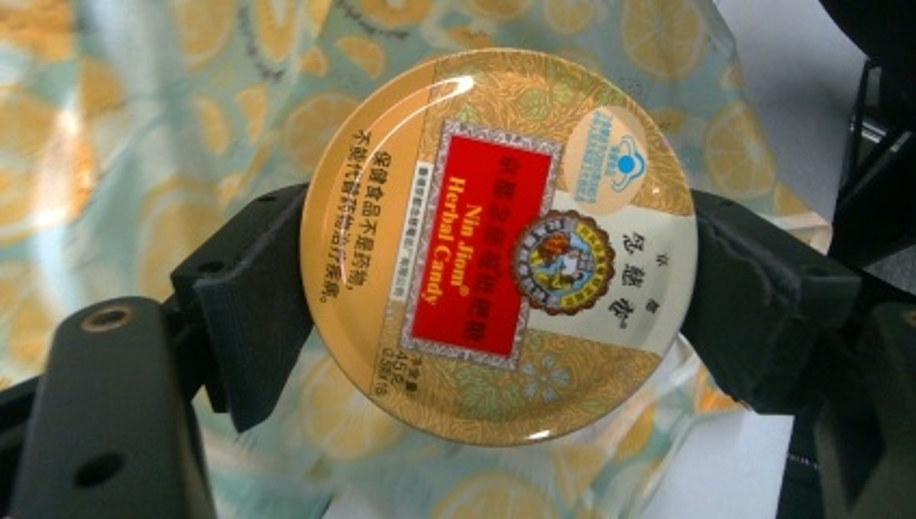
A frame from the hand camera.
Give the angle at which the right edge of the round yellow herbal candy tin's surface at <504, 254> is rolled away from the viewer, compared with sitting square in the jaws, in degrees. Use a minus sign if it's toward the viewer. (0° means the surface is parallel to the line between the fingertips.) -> 0
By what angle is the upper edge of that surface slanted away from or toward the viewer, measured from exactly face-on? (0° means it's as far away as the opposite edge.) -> 0 degrees
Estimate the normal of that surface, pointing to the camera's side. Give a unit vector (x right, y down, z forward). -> [0.01, 0.01, -1.00]
